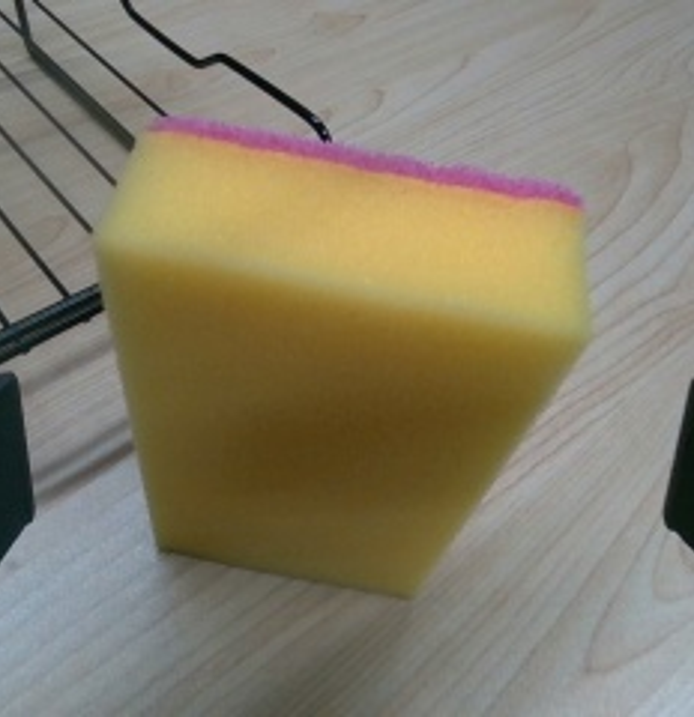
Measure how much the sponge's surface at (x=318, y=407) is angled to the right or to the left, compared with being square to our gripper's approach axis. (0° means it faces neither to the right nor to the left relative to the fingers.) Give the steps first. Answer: Normal (right, down, forward): x=-0.12, y=0.76, z=-0.64
Fingers: x=-0.10, y=-0.30, z=0.95
Result: 13° to the left
